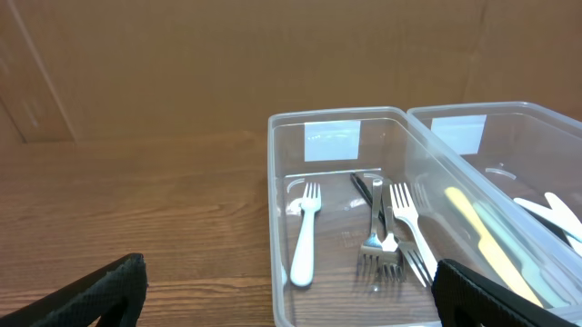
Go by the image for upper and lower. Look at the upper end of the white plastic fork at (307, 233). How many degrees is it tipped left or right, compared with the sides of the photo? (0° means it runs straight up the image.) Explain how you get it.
Ends: upper (313, 183); lower (300, 286)
Result: Right by 7°
